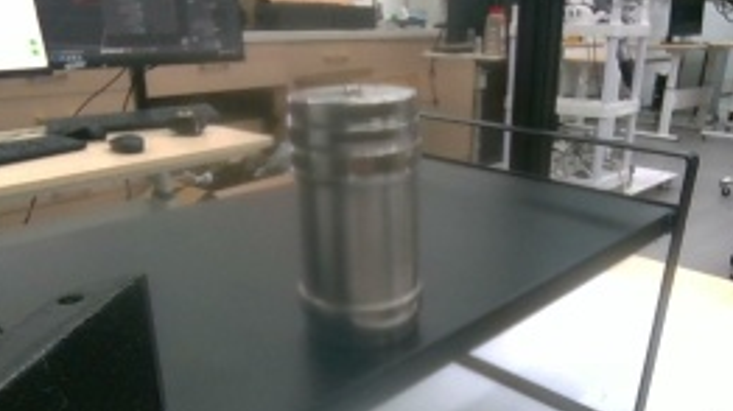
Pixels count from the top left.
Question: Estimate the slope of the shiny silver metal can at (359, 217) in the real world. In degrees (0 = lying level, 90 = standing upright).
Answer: 89 degrees

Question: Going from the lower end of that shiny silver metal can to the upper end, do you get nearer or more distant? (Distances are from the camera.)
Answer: Nearer

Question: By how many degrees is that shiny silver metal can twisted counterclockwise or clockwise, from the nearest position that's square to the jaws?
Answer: Counterclockwise by 1 degree

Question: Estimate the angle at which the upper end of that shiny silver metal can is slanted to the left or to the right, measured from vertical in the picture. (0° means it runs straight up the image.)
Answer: To the left by 3 degrees

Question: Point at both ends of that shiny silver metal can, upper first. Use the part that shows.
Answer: (352, 84) and (365, 345)

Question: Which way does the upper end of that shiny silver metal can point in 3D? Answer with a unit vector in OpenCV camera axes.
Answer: [-0.04, -0.95, -0.30]

